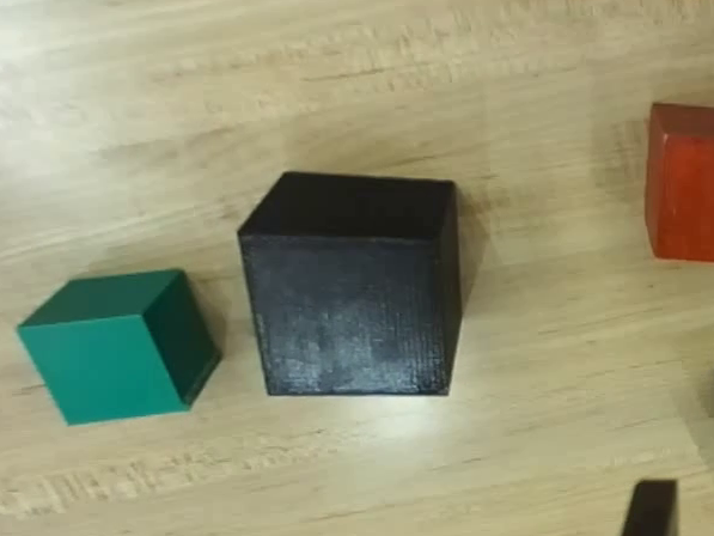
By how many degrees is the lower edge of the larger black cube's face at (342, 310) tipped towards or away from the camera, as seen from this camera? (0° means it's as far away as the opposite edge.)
Away by 25°.
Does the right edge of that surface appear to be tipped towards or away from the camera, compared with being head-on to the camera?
Towards.
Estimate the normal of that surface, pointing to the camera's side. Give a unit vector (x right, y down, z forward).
x=-0.19, y=0.37, z=-0.91
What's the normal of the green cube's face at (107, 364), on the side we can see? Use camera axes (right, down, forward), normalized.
x=-0.17, y=0.35, z=-0.92
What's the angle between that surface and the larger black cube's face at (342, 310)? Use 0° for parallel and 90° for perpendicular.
2°.
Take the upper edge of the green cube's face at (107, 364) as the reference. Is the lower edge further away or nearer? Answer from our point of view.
Further away.
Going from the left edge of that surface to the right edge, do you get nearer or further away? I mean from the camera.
Nearer.
